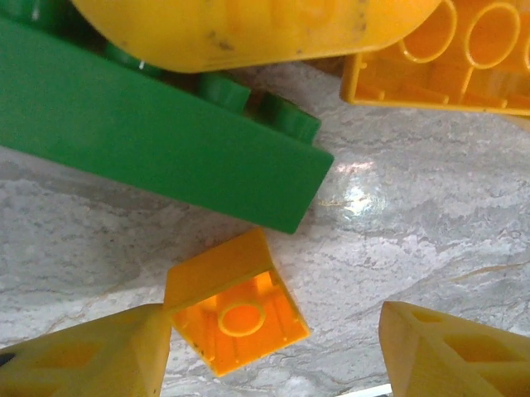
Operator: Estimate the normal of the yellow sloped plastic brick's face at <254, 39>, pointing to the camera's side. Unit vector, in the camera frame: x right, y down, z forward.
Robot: x=0.19, y=0.44, z=-0.88
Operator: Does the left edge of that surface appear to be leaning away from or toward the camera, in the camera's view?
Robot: Toward the camera
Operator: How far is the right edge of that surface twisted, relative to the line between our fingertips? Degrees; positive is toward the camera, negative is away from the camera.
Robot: -12
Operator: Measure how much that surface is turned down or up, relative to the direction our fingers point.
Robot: 1° down
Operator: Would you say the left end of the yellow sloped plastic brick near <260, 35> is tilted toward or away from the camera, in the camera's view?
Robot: Toward the camera
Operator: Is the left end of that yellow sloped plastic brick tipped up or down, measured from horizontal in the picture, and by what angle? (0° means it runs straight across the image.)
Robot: 2° down
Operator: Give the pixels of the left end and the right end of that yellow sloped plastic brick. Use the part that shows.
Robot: <84, 43> and <435, 28>
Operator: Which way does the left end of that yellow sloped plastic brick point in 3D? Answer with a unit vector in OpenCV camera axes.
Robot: x=-0.98, y=0.12, z=-0.15
